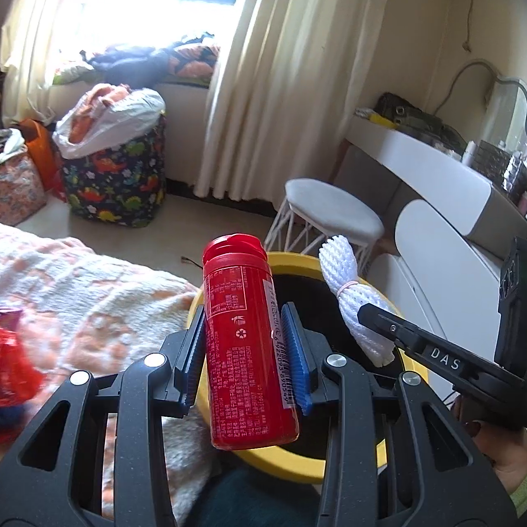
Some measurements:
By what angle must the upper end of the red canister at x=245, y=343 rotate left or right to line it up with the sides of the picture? turn it right by 5 degrees
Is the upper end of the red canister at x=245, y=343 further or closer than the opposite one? further
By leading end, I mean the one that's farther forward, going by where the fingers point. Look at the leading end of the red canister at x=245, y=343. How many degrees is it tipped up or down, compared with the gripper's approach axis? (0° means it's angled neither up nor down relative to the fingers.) up by 41 degrees
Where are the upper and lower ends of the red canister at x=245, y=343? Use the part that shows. x=236, y=235 and x=254, y=449
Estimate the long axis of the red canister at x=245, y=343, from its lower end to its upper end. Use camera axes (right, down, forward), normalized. [-0.12, -0.85, 0.52]
